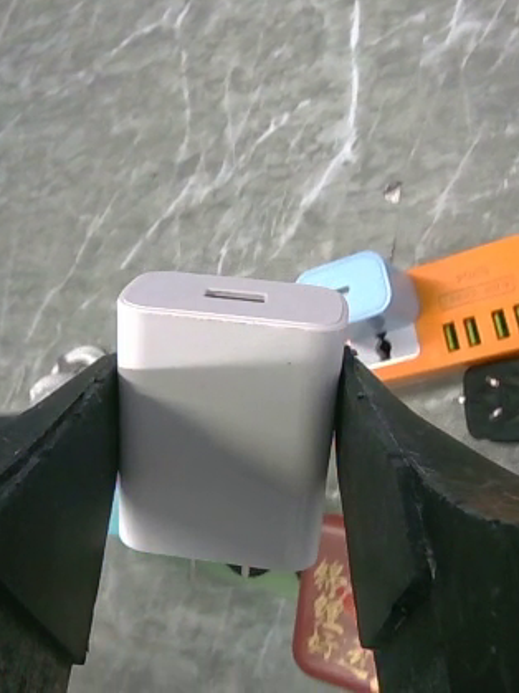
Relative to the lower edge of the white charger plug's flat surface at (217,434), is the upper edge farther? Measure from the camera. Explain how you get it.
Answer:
Normal (right, down, forward): [-0.09, 0.37, -0.92]
Result: No
